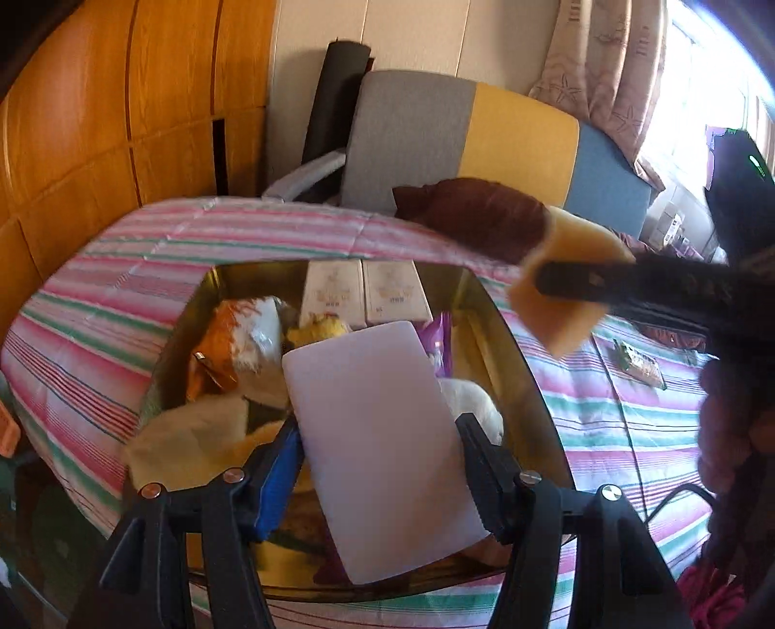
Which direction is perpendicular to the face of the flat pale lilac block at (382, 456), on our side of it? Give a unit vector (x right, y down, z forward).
x=0.06, y=-0.48, z=-0.88
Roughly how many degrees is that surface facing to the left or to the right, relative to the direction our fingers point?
2 degrees right
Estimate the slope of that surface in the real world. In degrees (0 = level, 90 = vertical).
19 degrees
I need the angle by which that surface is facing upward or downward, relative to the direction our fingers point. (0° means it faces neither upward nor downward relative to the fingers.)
39 degrees up
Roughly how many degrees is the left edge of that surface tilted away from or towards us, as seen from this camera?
3 degrees towards
